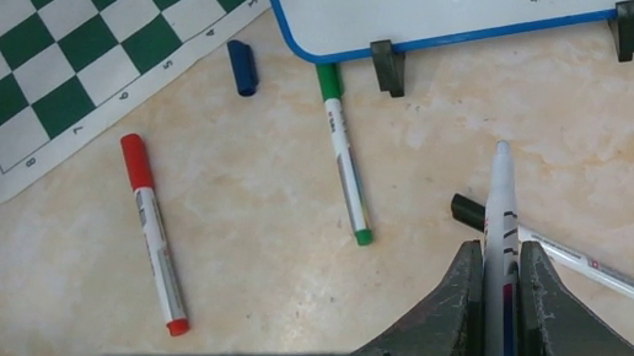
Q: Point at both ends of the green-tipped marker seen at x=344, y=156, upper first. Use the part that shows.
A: x=324, y=64 and x=364, y=245
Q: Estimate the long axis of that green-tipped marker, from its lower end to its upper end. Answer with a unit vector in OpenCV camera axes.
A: x=-0.17, y=-0.90, z=0.41
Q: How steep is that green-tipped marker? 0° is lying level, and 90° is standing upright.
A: 0°
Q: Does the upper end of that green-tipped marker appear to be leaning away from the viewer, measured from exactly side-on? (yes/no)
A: yes
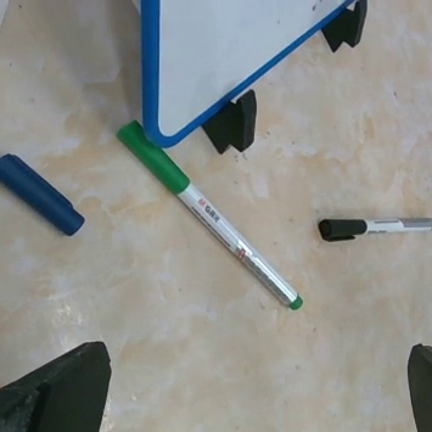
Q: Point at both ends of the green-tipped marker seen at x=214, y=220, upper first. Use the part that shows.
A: x=123, y=127 and x=299, y=308
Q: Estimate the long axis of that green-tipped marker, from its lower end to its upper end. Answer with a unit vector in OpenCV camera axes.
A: x=-0.65, y=-0.67, z=-0.34
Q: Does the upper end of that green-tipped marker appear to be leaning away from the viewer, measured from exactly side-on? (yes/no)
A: no
